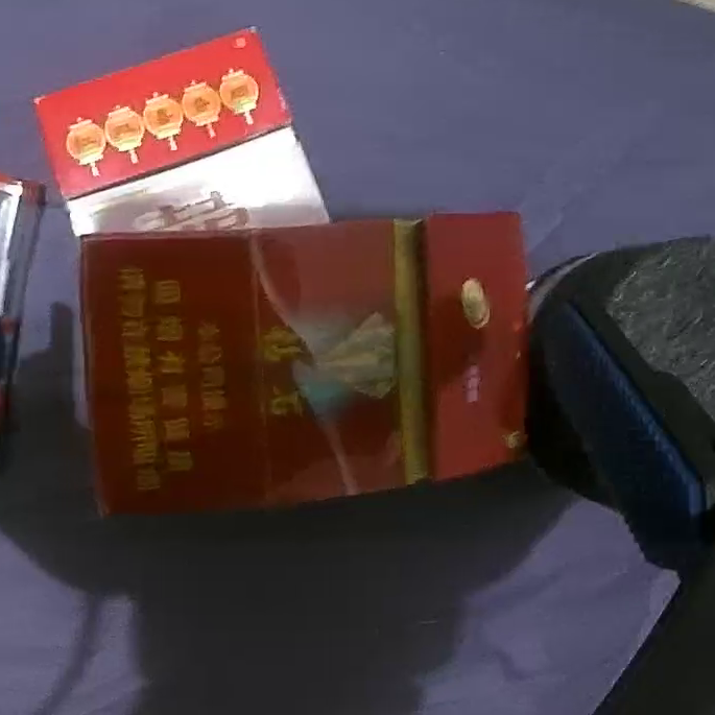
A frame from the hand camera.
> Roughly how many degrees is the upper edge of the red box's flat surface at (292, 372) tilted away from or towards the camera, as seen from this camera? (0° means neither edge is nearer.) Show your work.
Normal (right, down, forward): [0.26, 0.11, -0.96]
Result: towards the camera by 8 degrees
